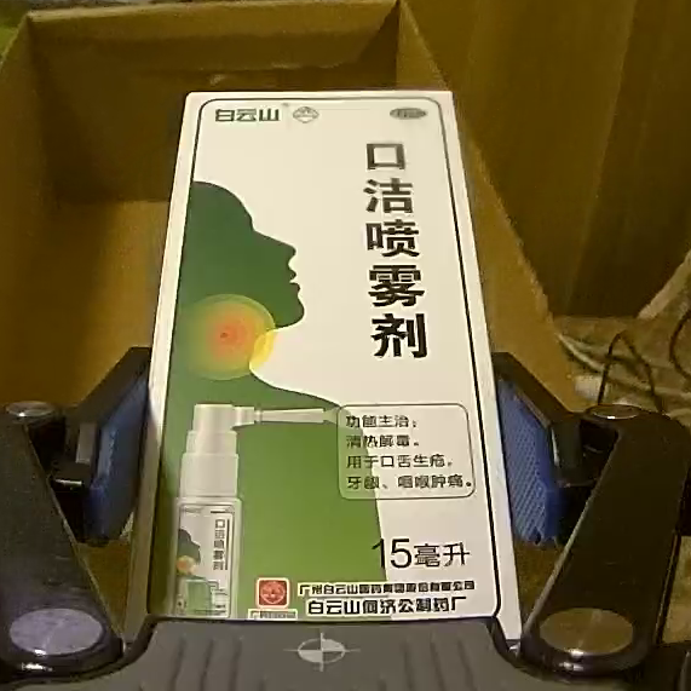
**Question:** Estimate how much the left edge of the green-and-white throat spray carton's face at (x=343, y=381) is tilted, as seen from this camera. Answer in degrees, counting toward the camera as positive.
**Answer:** 1

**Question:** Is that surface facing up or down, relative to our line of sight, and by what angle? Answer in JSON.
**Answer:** {"direction": "up", "degrees": 30}

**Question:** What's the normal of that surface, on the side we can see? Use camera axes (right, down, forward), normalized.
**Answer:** x=0.02, y=-0.53, z=-0.85

